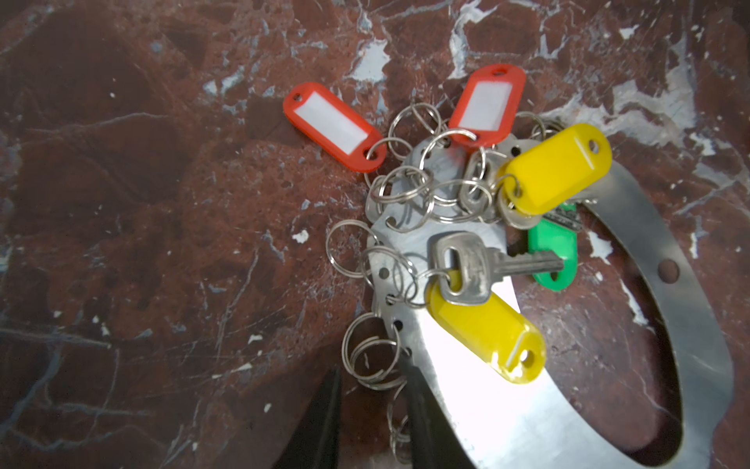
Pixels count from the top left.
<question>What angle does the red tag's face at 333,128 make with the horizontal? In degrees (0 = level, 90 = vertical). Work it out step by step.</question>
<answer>Normal (right, down, forward): x=0.02, y=-0.09, z=-1.00
Up: x=0.02, y=-0.09, z=-1.00
Result: 0 degrees</answer>
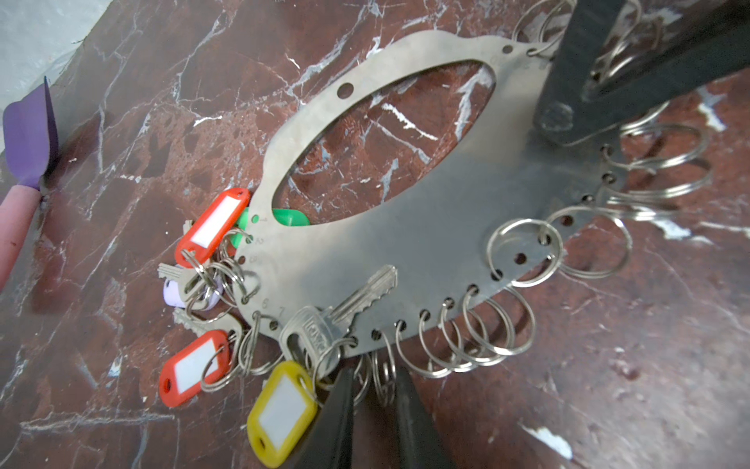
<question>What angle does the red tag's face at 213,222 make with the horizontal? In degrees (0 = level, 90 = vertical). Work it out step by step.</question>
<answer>Normal (right, down, forward): x=-0.15, y=-0.45, z=-0.88
Up: x=-0.34, y=-0.26, z=-0.90
Result: 16 degrees</answer>
